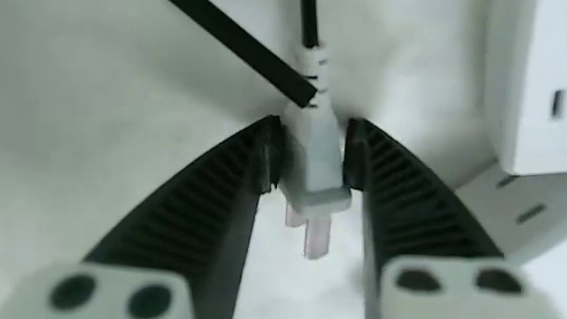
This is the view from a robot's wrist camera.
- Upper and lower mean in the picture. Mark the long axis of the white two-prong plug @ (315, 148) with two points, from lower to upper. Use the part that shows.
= (313, 258) and (318, 46)
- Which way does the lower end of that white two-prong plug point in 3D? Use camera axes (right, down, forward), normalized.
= x=-0.01, y=0.94, z=0.35
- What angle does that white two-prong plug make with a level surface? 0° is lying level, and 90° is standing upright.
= 24°
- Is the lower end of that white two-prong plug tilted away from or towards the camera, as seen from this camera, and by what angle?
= 20° away
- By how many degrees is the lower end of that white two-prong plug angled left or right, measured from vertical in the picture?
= 1° left
